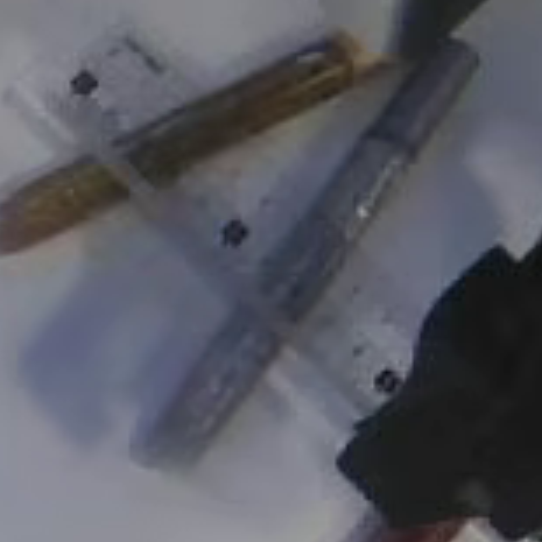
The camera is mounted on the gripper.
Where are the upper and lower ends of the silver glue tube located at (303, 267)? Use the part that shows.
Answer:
(463, 43) and (157, 469)
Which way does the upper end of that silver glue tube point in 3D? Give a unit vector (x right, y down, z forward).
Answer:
[0.49, -0.75, 0.44]
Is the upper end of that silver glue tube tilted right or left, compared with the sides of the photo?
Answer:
Right.
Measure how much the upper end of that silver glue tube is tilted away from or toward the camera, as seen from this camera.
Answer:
Away by 27 degrees.
